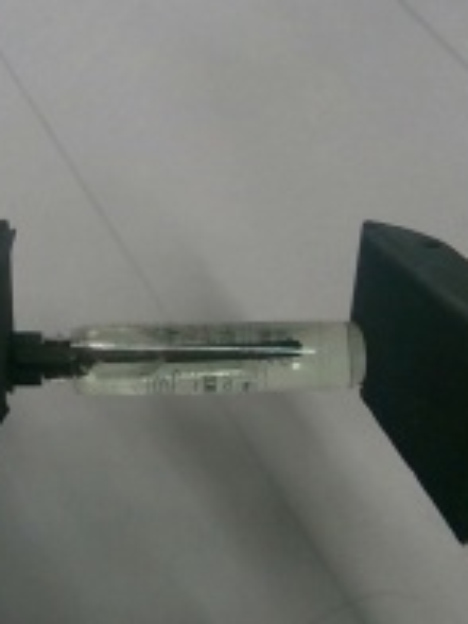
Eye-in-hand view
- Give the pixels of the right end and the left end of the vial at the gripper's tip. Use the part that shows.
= (364,354) and (71,365)
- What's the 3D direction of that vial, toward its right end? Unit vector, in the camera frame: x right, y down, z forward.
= [0.99, -0.05, 0.14]
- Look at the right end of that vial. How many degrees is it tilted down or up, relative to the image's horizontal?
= 2 degrees up
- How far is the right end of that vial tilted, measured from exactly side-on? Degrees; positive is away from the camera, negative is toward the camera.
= 7
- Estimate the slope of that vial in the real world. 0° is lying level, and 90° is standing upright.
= 3 degrees
